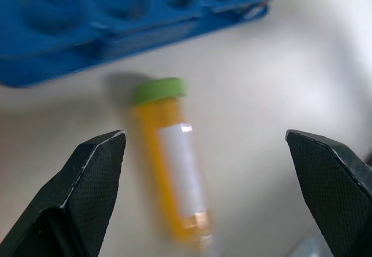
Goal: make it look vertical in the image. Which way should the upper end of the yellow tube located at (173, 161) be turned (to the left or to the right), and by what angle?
turn it 13° right
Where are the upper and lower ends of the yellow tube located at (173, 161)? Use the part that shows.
(154, 80) and (194, 251)
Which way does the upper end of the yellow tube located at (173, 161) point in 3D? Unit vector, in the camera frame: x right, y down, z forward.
[-0.23, -0.97, -0.06]
